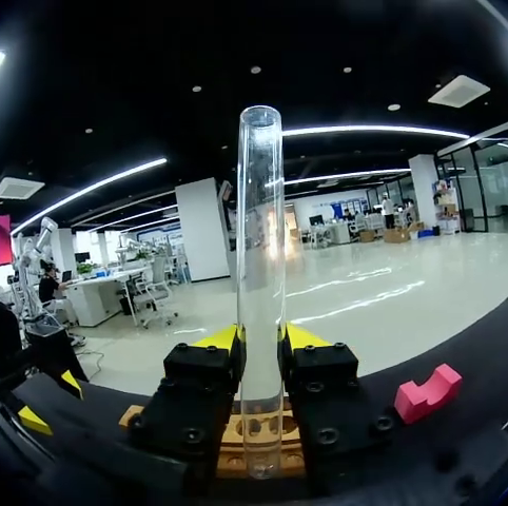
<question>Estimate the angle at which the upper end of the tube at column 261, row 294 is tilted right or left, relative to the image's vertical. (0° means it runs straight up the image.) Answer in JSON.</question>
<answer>{"direction": "left", "degrees": 1}</answer>
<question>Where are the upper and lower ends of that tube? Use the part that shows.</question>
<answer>column 261, row 105 and column 264, row 478</answer>
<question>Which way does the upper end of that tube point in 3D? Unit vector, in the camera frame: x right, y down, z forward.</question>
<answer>(0.00, -1.00, 0.07)</answer>
